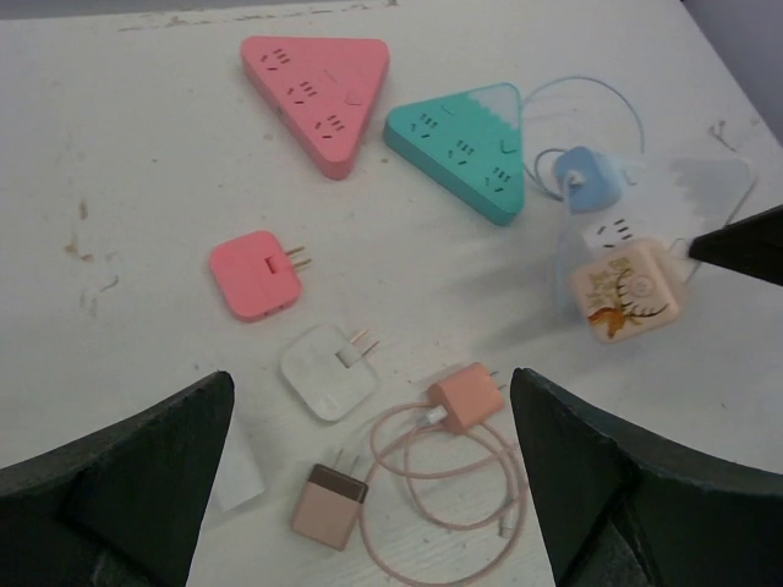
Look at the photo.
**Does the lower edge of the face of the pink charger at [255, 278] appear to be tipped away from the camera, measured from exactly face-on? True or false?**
false

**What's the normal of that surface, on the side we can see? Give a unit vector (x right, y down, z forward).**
x=0.24, y=-0.35, z=-0.90

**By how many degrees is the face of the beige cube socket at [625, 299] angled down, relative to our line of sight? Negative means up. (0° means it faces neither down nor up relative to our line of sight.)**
6

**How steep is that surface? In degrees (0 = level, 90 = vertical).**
56 deg

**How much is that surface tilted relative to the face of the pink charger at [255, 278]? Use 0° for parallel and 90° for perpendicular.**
57 deg

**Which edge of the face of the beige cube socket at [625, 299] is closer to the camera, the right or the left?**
the right edge

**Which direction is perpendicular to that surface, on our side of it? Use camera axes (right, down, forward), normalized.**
x=-0.59, y=0.09, z=-0.80

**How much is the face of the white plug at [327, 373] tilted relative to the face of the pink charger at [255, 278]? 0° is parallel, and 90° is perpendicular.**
1 deg

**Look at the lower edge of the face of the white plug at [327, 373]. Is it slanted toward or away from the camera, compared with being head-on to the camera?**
toward the camera

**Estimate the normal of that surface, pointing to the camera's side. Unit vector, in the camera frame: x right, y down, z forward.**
x=0.24, y=-0.37, z=-0.90

